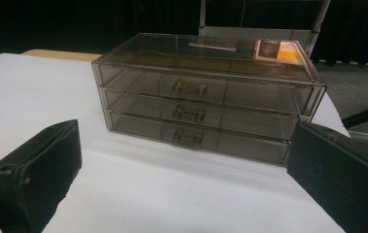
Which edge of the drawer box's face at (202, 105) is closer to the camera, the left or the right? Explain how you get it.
Normal (right, down, forward): x=-0.24, y=0.53, z=-0.82
Result: The right edge
